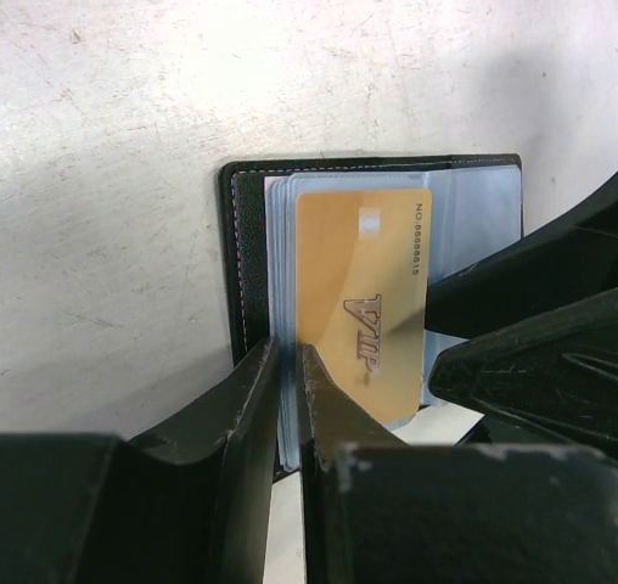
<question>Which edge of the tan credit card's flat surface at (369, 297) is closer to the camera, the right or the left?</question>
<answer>the left edge</answer>
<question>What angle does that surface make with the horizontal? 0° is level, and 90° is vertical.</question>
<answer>8 deg</answer>
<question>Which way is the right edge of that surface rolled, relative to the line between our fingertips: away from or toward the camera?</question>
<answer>away from the camera</answer>
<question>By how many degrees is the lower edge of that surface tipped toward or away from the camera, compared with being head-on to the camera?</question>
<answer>away from the camera by 14 deg</answer>
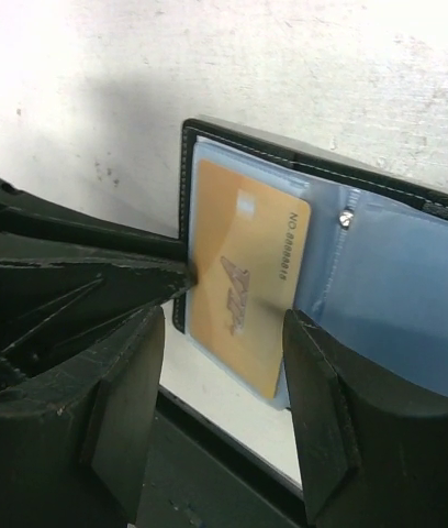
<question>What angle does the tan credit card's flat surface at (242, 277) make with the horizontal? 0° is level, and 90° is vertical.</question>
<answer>2 deg</answer>
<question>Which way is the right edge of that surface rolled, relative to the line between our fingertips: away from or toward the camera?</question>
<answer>toward the camera</answer>
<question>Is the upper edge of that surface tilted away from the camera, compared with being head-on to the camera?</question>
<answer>nope</answer>
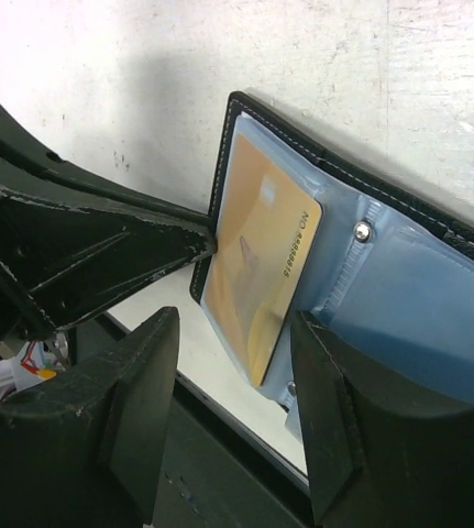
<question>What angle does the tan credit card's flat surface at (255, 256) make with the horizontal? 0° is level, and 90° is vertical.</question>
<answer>9 deg</answer>
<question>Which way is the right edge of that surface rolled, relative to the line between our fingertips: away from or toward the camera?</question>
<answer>toward the camera</answer>
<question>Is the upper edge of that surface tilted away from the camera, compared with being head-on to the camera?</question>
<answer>nope</answer>
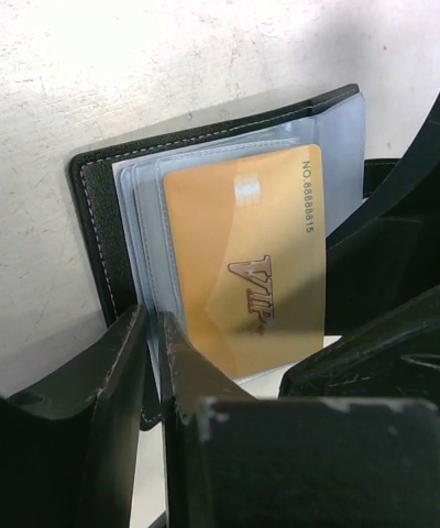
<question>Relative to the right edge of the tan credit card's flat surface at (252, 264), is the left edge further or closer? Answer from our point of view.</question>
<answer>closer</answer>
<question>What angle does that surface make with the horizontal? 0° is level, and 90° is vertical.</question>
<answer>28 deg</answer>
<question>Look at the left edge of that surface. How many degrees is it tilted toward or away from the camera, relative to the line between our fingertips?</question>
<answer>toward the camera by 13 deg</answer>
